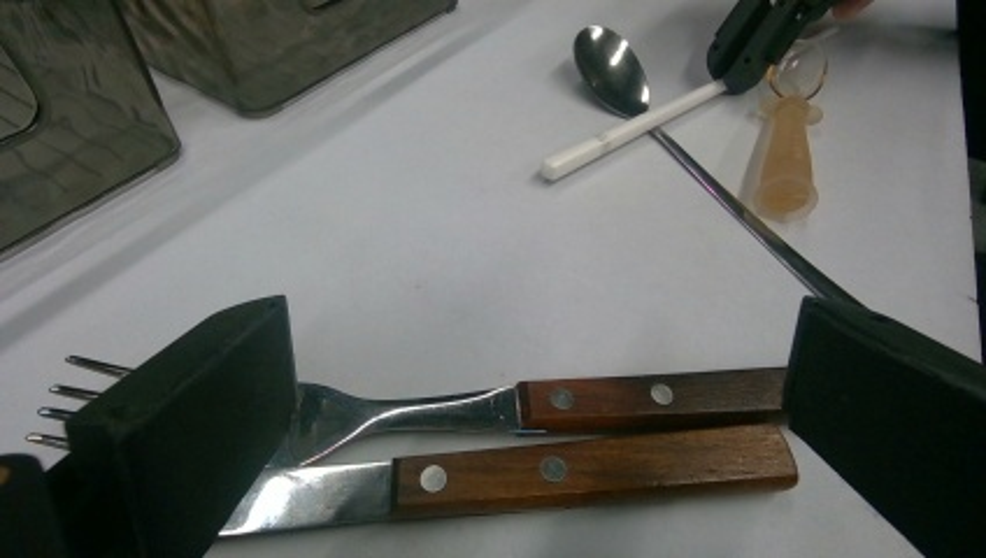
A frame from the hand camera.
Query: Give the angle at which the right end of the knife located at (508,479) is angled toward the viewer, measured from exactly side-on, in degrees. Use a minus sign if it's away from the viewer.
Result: -6
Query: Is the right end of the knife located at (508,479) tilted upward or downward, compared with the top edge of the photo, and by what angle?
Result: Up by 5 degrees
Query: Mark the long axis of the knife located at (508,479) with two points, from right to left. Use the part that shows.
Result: (791,452) and (224,504)
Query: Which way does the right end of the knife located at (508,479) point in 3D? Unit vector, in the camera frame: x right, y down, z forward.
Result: x=0.99, y=-0.06, z=0.09
